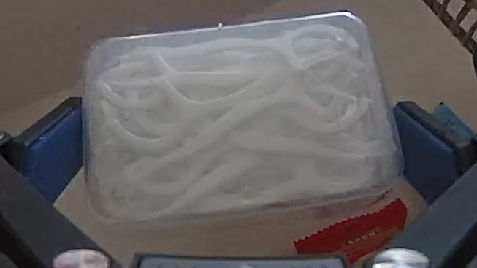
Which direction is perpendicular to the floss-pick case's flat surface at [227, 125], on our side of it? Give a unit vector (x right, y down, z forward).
(0.01, -0.24, -0.97)

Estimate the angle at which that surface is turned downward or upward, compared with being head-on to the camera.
15 degrees up

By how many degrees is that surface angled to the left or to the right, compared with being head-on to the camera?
0 degrees

